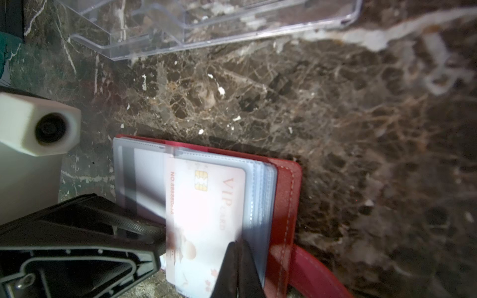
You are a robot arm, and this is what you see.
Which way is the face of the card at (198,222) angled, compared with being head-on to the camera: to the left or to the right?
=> To the left.
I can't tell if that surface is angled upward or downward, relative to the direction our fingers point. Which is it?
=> Upward.
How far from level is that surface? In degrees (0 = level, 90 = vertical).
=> 7 degrees.
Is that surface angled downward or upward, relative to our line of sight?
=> Downward.
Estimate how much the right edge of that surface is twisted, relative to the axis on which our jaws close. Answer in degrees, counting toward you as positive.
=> 22
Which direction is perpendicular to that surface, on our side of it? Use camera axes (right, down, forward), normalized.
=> x=-0.37, y=0.09, z=-0.93
